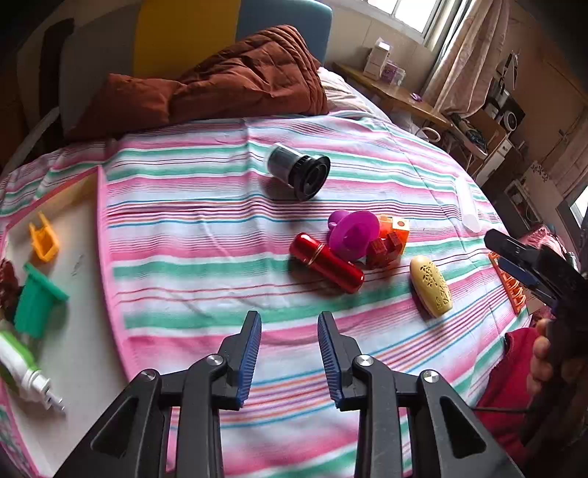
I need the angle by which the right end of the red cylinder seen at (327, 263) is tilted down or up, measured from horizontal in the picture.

Down by 36 degrees

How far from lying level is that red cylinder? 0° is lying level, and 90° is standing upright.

3 degrees

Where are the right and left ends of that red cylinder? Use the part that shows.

(360, 288) and (293, 239)

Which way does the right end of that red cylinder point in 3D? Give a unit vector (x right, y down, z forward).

x=0.81, y=0.58, z=-0.11

